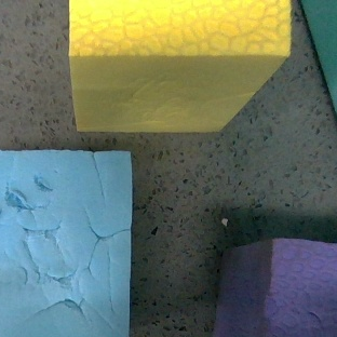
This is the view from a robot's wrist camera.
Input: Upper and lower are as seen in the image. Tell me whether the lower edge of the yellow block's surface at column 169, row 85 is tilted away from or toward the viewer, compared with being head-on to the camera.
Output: away from the viewer
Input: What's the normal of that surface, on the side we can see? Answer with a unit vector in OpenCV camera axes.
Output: x=0.01, y=0.97, z=-0.24
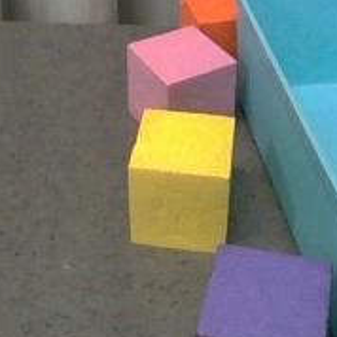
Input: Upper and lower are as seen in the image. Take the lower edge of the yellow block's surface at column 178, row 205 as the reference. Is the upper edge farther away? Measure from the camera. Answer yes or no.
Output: no
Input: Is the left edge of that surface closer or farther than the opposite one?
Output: farther
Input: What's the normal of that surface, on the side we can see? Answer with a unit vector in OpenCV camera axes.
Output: x=-0.15, y=0.68, z=-0.72
